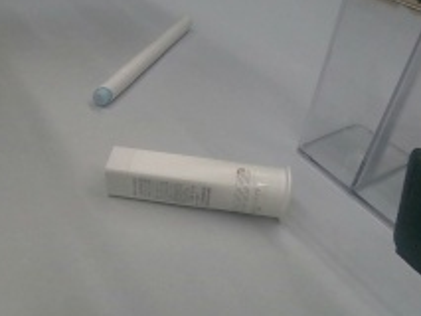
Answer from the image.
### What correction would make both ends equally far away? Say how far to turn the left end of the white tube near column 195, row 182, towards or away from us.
Turn it towards us by 3°.

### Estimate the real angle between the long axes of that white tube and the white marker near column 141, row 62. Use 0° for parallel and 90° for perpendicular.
76°.

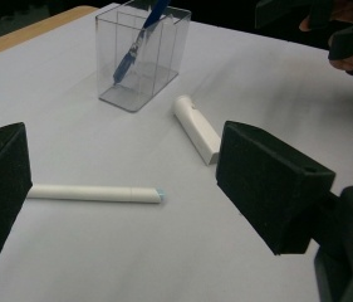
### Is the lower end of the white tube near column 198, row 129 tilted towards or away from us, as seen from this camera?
Towards us.

